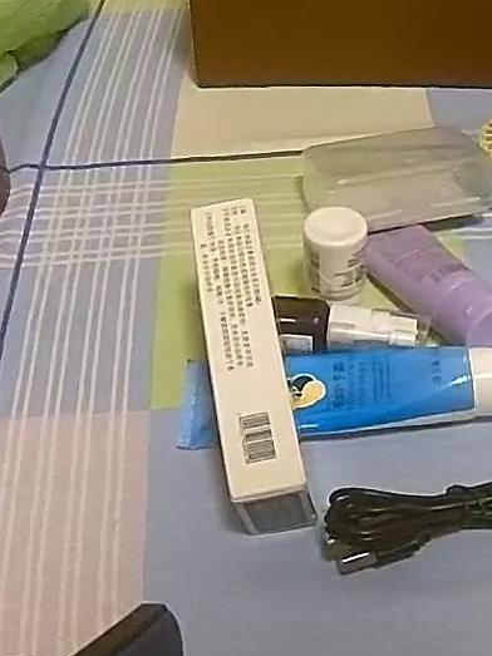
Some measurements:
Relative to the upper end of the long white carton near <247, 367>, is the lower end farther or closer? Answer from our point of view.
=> closer
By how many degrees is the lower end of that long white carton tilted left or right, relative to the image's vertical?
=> 9° right
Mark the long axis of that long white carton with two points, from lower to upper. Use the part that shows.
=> <274, 533> and <224, 201>
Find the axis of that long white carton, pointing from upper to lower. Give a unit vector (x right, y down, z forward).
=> (0.13, 0.85, -0.52)
